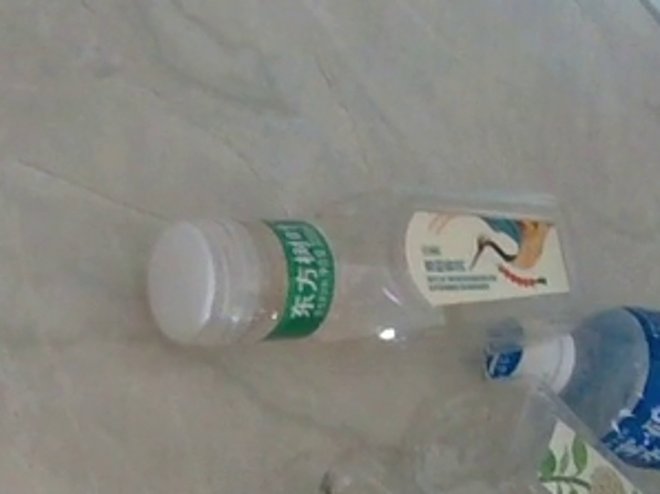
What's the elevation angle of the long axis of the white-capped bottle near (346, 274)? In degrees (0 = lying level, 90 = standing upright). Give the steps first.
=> Ends: left (148, 295); right (568, 250)
Axis, right to left (right, down, forward): (-0.83, 0.07, -0.56)
Up: (0.64, -0.28, -0.71)
Result: 9°
